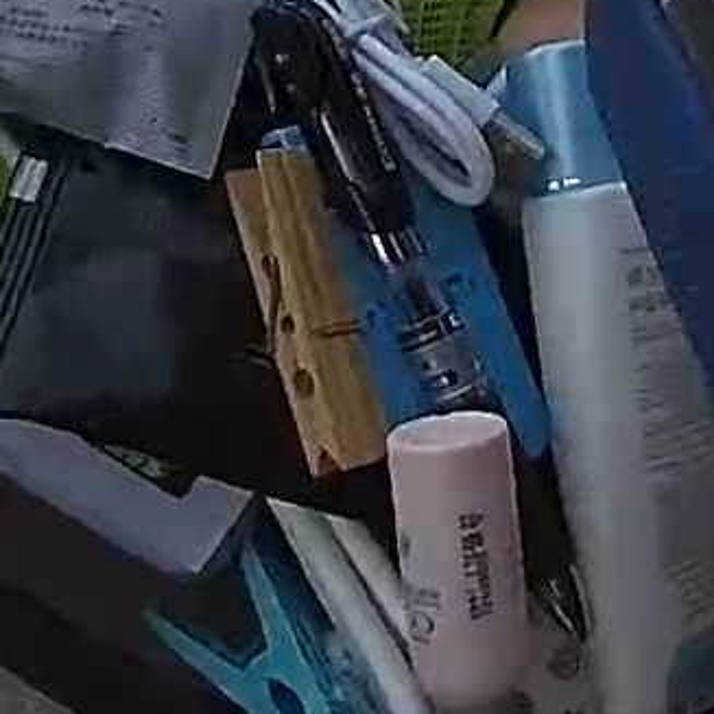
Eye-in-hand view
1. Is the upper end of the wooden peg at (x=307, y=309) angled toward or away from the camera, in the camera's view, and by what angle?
Away from the camera by 6 deg
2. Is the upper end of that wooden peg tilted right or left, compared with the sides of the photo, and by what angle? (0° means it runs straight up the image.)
Left by 15 deg
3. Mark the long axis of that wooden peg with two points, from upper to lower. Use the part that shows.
(x=264, y=146) and (x=352, y=470)
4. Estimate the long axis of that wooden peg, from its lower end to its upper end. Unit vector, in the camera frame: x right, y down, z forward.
[-0.26, -0.96, 0.07]
